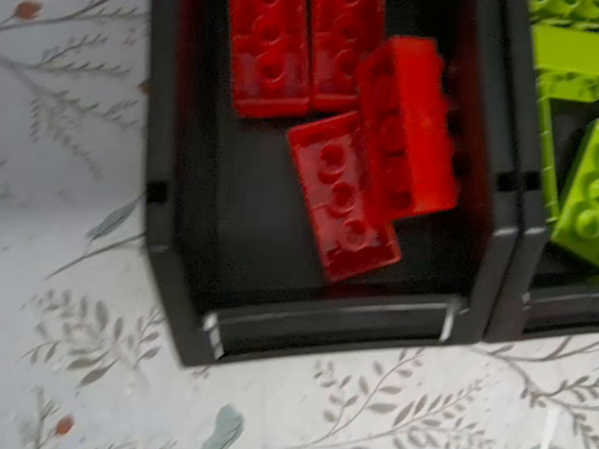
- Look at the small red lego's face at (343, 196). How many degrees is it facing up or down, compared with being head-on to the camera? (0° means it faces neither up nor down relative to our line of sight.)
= 6 degrees up.
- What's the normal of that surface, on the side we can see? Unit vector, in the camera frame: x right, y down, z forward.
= (-0.12, -0.05, -0.99)
